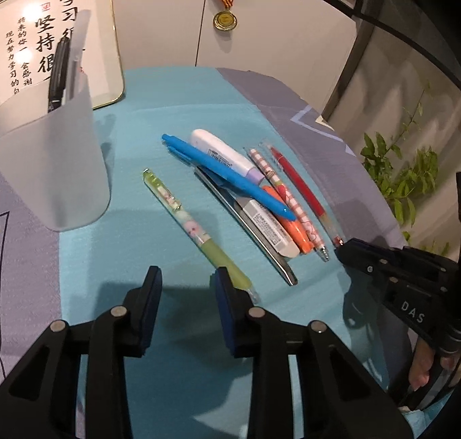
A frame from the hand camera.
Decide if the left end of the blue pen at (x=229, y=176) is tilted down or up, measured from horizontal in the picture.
up
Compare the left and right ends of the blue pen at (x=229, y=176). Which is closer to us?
right
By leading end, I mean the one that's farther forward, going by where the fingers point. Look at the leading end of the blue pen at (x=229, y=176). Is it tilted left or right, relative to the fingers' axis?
left
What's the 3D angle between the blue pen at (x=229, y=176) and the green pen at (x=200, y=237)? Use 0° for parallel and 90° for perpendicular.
10°
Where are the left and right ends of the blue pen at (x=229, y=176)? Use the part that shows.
(x=161, y=137) and (x=295, y=220)
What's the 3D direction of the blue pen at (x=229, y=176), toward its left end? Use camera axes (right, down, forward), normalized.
(-0.80, -0.57, 0.19)
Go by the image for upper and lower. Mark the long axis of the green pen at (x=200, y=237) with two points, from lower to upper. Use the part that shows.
(x=259, y=301) and (x=142, y=172)
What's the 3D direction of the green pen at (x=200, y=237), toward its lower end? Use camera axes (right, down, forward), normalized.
(0.69, 0.70, -0.19)
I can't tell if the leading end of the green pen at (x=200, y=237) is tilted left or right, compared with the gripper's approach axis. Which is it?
left
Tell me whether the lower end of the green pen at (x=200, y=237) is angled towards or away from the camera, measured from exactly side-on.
towards
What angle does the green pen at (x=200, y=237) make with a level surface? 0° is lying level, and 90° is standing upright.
1°
